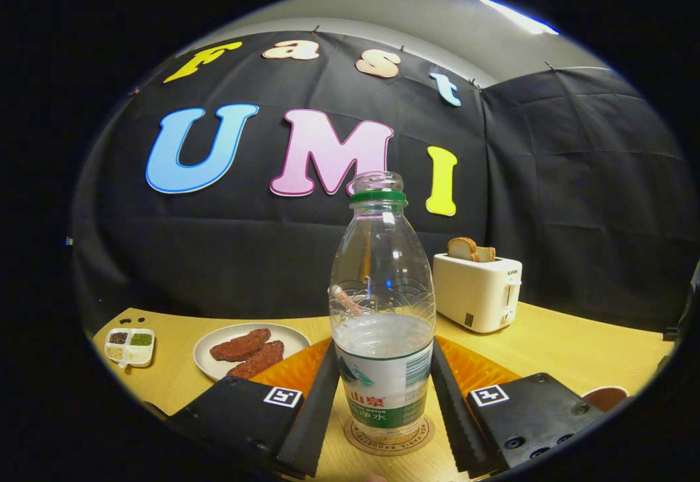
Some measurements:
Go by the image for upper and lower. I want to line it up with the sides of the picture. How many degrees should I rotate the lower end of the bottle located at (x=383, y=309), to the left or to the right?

turn it 3 deg left

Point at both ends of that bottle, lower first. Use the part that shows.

(x=392, y=442) and (x=377, y=171)

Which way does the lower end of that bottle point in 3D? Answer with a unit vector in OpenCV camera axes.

[0.02, 0.99, -0.15]

